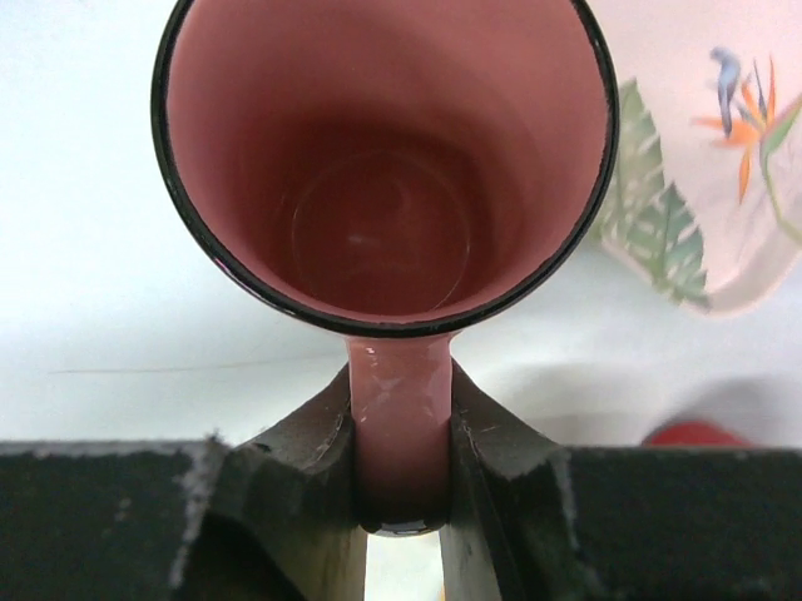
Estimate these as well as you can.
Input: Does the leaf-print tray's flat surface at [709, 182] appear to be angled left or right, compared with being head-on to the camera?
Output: right
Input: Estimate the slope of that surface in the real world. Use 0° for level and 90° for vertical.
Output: 0 degrees
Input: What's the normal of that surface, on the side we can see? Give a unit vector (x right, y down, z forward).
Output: [0.14, 0.22, -0.96]
